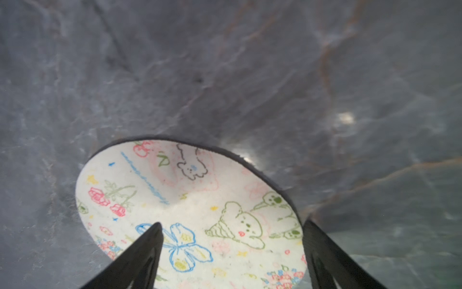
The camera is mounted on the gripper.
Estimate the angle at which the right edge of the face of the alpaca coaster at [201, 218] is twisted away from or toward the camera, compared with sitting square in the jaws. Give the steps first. Normal (right, down, forward): x=-0.19, y=0.43, z=-0.88
Line between the fingertips: x=1.00, y=0.01, z=0.00
Result: 11° toward.
